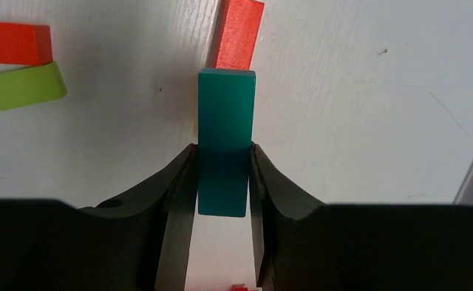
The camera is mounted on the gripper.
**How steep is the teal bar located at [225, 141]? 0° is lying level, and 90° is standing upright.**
1 deg

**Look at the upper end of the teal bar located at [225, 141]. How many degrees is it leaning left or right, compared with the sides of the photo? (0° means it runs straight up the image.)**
0 deg

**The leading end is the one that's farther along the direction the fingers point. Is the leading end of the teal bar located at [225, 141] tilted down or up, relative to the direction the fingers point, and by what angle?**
58 deg up

